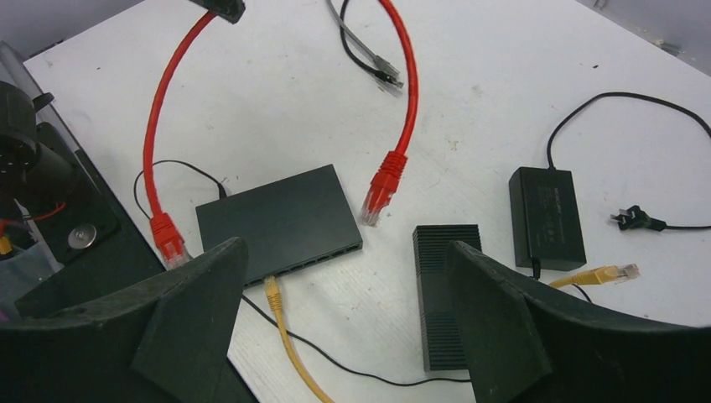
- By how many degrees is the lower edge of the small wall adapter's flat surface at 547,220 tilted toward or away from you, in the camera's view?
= 25° toward me
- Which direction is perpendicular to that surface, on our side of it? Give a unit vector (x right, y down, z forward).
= x=0.00, y=-0.42, z=-0.91
